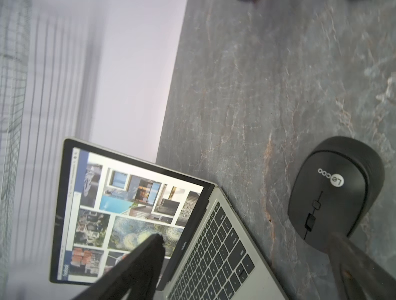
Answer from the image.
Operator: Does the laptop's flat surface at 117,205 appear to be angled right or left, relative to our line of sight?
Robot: left
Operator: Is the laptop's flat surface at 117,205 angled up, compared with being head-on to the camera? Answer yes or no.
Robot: no
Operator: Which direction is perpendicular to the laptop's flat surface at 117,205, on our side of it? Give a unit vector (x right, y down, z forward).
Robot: [-0.08, 0.50, -0.87]
